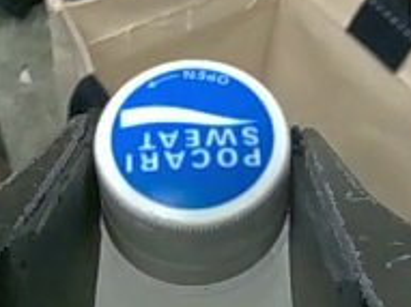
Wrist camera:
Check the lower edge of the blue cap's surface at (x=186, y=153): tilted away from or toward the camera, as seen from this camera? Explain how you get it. Normal (right, down, forward): (-0.01, -0.54, -0.84)
Result: Toward
